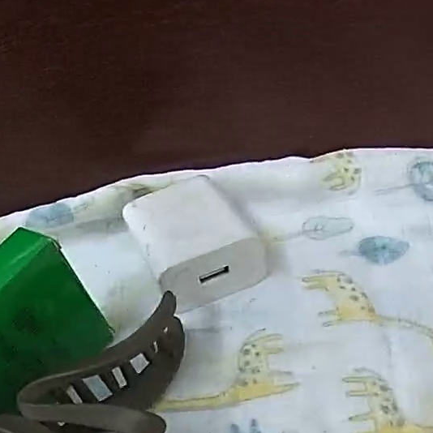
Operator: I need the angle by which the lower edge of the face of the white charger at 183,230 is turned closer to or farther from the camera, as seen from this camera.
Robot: 45 degrees closer
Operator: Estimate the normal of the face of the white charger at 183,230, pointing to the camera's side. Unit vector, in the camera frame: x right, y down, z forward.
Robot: (-0.15, -0.72, -0.68)
